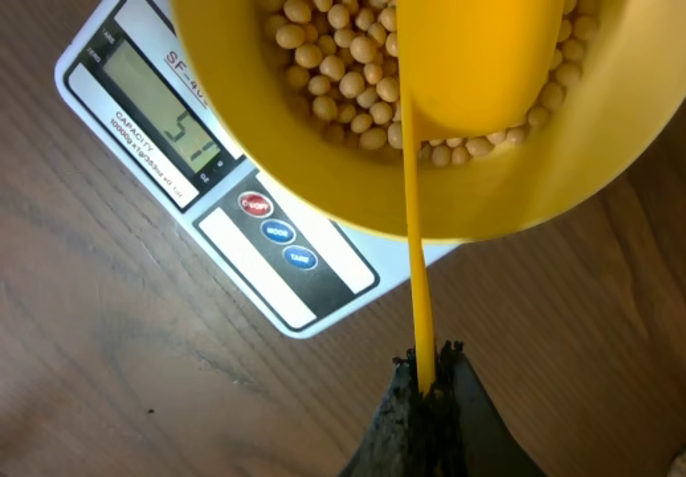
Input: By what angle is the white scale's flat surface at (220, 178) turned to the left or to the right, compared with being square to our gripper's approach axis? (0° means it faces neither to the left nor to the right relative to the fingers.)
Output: 8 degrees left.
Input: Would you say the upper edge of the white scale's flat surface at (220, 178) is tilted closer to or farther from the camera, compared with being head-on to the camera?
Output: Closer.
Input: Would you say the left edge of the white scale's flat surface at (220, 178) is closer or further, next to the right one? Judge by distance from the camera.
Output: Further.
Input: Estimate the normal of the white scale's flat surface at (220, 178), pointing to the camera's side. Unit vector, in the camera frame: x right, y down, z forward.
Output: [-0.30, 0.40, -0.86]
